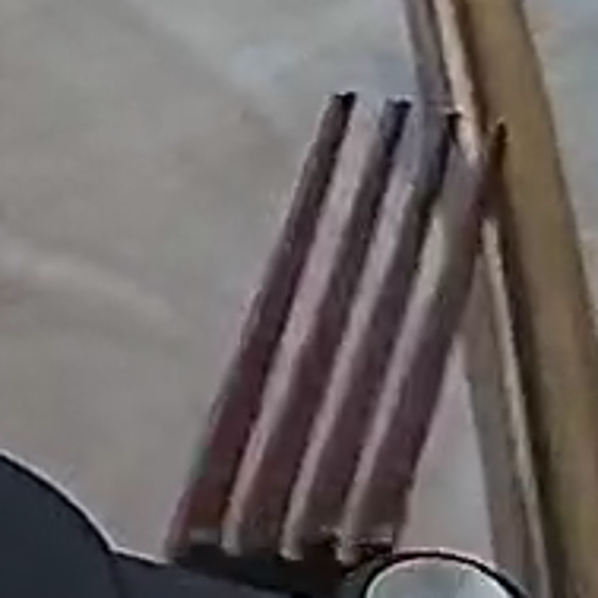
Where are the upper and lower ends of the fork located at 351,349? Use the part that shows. 434,101 and 255,591
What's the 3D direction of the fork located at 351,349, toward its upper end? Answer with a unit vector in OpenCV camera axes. (0.30, -0.86, 0.41)
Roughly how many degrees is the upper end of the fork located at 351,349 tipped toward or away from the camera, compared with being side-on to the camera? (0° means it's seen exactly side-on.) away by 24 degrees
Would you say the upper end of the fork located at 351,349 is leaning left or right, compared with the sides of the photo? right
